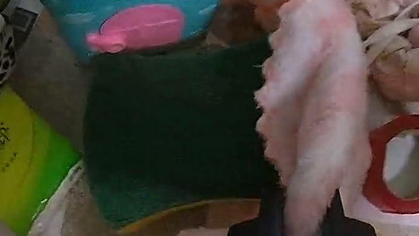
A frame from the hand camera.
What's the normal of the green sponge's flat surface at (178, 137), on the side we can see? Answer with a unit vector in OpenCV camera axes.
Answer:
x=0.05, y=-0.25, z=-0.97
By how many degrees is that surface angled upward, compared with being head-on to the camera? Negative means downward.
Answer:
11
